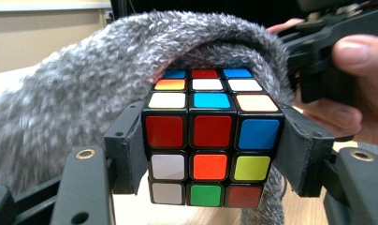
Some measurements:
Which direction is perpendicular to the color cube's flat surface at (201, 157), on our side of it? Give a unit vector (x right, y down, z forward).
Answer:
x=-0.01, y=0.45, z=-0.89
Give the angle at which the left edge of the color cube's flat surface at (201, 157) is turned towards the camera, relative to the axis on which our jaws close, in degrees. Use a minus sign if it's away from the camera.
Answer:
-1
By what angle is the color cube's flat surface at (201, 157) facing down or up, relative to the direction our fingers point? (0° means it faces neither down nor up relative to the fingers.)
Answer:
down by 9°
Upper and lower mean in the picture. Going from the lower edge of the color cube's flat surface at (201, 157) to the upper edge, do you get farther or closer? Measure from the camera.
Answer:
closer
